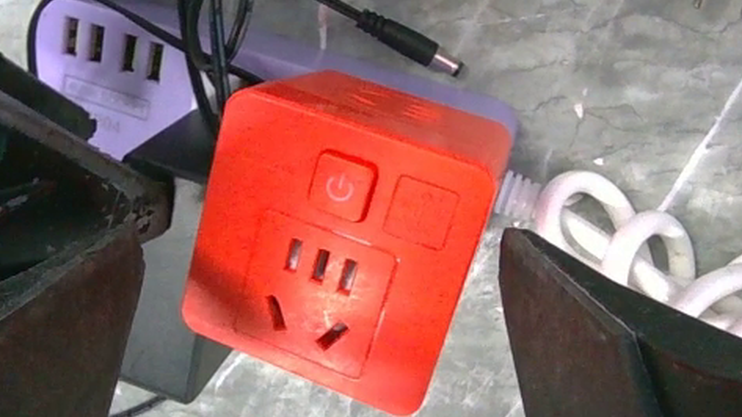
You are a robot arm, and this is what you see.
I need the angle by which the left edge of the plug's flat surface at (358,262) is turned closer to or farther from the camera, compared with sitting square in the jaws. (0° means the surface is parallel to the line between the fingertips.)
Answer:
16° farther
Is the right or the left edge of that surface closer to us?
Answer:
right
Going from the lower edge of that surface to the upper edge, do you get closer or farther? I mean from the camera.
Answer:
closer
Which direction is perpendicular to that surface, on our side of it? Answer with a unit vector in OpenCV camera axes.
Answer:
x=-0.24, y=0.25, z=-0.94
